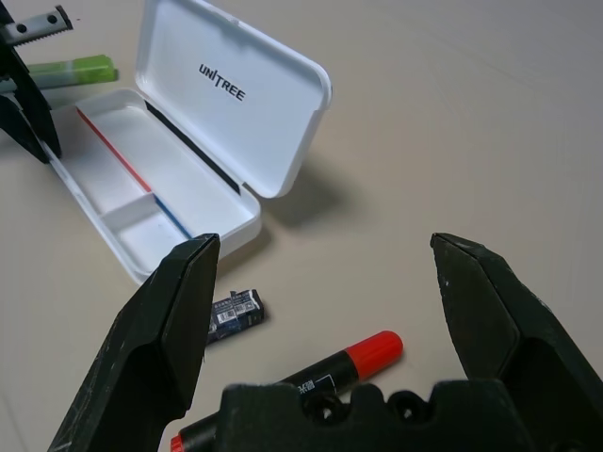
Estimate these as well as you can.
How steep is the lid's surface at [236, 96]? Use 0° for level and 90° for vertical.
61 deg
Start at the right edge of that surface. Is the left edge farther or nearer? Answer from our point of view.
farther
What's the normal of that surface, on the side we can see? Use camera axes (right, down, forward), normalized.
[-0.62, 0.12, -0.77]
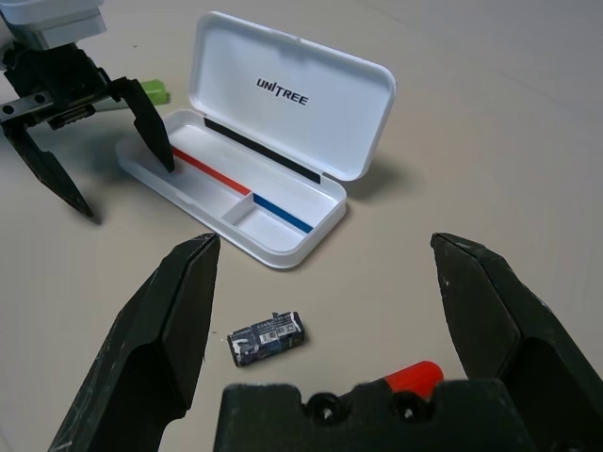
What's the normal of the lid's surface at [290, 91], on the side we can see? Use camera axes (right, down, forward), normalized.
[-0.52, 0.22, -0.82]
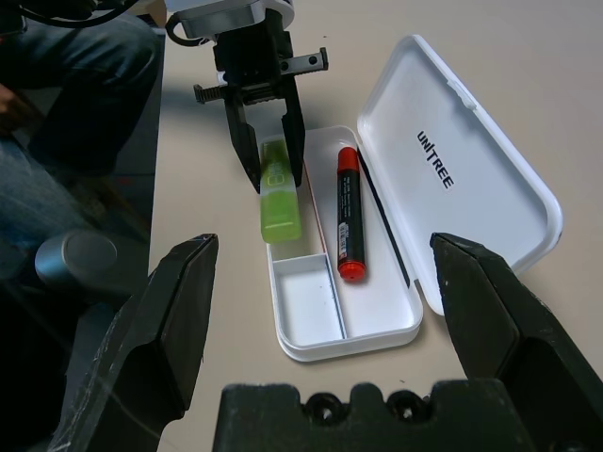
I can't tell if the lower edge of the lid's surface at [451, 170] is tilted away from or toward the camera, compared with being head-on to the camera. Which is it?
toward
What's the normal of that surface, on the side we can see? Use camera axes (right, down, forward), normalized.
[-0.94, -0.11, -0.33]
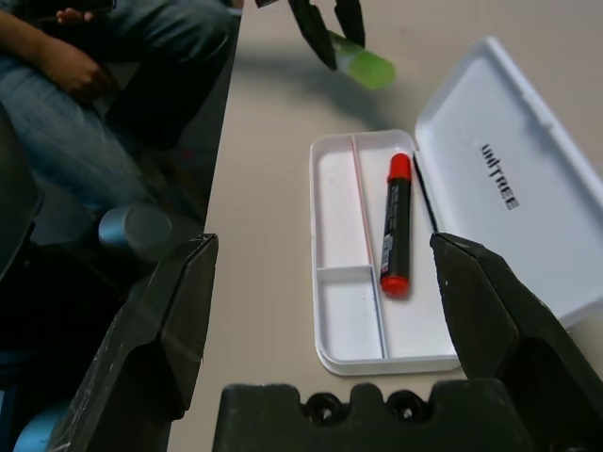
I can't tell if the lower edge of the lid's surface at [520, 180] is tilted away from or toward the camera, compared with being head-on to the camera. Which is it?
toward
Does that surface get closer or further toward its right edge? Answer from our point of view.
closer
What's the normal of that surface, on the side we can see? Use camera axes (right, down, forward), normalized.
[-0.96, -0.20, -0.20]
